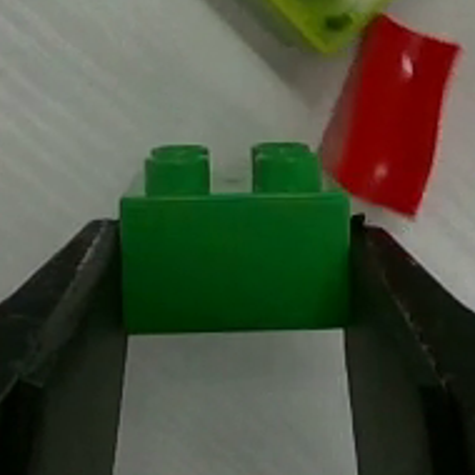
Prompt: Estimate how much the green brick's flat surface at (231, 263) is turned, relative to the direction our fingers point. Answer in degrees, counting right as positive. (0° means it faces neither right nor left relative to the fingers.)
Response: 4

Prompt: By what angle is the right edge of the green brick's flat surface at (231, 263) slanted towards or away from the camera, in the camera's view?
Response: 2 degrees away.

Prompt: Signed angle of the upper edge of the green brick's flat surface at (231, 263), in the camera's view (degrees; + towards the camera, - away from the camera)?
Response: 14

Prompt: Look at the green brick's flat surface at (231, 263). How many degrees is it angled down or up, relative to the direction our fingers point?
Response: 44 degrees up.

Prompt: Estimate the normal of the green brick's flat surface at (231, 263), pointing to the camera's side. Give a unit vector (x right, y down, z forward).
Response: x=0.04, y=0.21, z=-0.98

